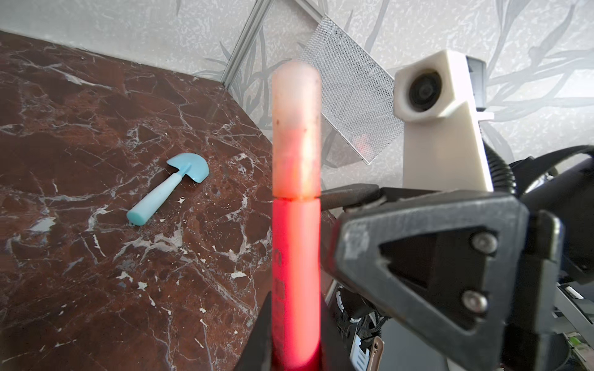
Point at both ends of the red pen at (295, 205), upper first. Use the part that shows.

(299, 60) and (291, 369)

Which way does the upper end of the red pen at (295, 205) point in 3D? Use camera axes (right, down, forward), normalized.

(0.03, -1.00, 0.00)

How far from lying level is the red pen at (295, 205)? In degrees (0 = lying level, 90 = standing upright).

41°

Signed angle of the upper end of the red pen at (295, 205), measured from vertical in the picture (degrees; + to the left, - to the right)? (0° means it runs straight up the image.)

-1

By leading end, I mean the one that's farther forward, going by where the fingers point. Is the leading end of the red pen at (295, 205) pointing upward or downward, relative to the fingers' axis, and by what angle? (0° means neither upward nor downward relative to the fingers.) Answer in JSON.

{"direction": "up", "degrees": 63}

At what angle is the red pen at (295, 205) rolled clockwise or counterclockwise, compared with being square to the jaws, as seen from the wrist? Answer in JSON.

{"direction": "CW", "degrees": 2}

